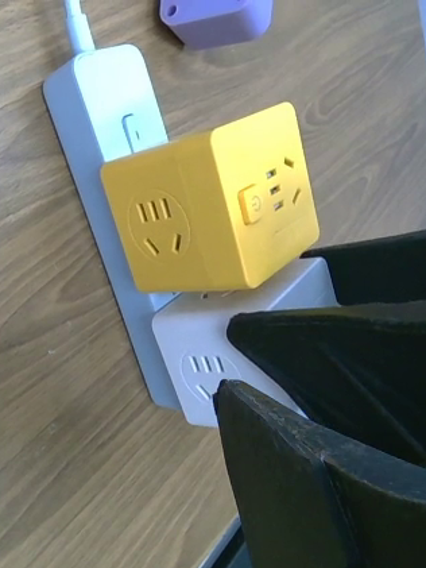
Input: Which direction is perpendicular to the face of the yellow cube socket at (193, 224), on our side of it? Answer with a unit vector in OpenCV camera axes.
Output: x=-0.53, y=0.37, z=-0.77
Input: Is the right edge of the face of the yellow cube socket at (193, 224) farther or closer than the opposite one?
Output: closer
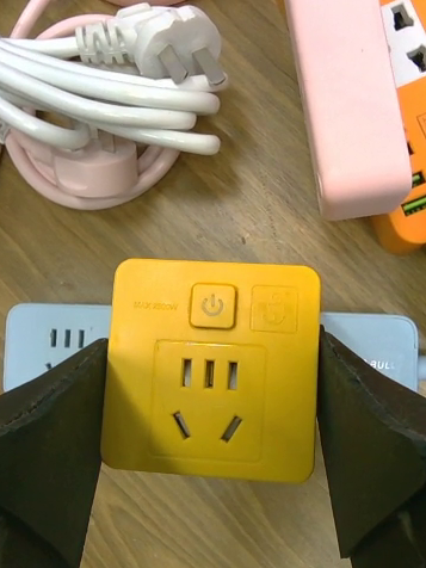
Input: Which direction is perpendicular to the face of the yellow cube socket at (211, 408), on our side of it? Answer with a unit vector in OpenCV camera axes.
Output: x=-0.07, y=-0.04, z=-1.00
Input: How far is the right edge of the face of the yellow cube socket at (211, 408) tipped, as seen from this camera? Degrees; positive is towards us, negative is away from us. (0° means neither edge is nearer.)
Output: 4
